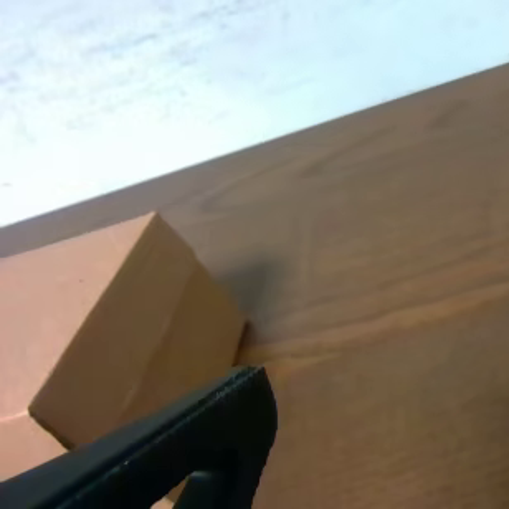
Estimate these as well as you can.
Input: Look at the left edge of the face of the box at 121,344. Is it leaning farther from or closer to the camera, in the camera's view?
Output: closer
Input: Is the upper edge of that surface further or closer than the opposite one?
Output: further
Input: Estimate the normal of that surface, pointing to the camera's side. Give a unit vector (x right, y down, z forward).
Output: x=0.86, y=-0.27, z=-0.44
